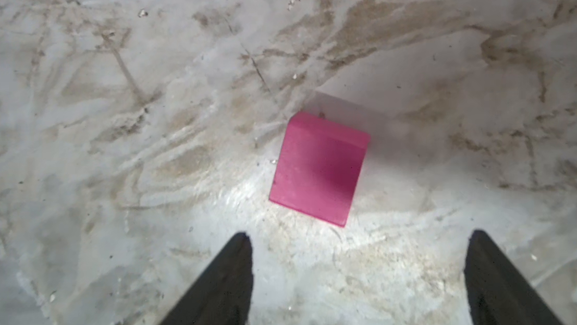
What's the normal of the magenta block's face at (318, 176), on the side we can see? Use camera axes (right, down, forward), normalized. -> [-0.30, 0.32, -0.90]
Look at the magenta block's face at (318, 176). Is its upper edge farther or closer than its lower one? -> Closer
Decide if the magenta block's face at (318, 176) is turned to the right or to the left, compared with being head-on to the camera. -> To the left
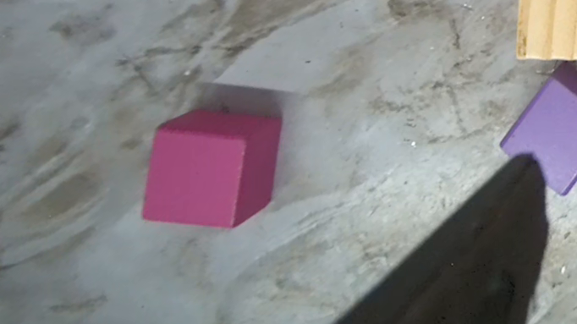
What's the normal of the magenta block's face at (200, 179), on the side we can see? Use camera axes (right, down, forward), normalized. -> [-0.58, 0.33, -0.74]
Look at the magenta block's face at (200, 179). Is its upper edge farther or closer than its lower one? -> Closer
